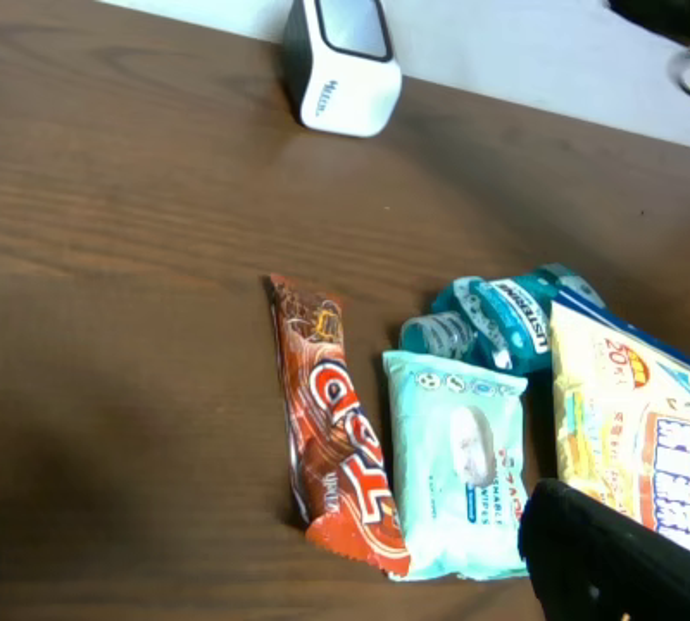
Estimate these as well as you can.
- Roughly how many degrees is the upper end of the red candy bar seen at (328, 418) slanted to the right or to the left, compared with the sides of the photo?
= Left by 11 degrees
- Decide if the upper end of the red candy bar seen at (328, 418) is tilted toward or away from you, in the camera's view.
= Away
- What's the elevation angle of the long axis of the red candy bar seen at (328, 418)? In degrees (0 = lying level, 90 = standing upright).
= 3 degrees
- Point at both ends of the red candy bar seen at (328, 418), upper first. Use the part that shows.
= (300, 270) and (359, 583)
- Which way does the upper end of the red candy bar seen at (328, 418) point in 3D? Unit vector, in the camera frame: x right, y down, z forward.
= x=-0.18, y=-0.75, z=0.64
